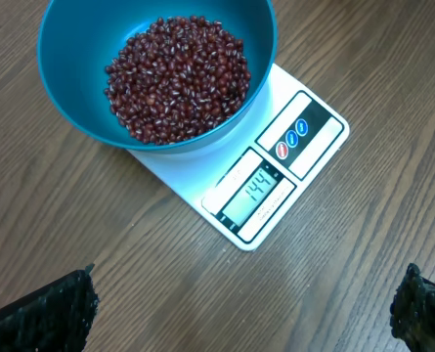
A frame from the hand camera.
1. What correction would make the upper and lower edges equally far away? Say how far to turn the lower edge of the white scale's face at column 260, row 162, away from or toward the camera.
turn it 12 degrees away from the camera
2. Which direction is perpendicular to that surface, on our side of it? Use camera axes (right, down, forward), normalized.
x=-0.05, y=-0.16, z=-0.99
